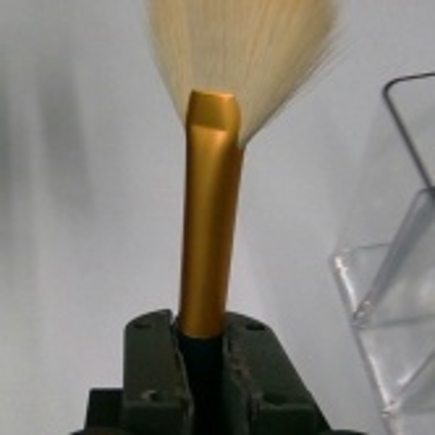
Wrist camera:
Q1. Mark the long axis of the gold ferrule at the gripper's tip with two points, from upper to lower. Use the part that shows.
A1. (x=219, y=93) and (x=200, y=337)

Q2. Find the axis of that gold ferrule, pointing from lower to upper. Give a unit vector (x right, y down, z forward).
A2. x=0.07, y=-0.94, z=-0.32

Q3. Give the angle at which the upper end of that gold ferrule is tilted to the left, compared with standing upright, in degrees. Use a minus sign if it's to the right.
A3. -4

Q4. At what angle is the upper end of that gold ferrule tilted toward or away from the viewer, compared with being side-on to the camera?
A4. toward the viewer by 20 degrees

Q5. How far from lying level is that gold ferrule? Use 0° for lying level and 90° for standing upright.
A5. 57 degrees

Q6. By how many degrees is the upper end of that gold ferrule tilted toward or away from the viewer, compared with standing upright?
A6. away from the viewer by 33 degrees

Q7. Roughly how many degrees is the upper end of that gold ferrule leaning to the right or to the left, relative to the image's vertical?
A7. to the right by 4 degrees

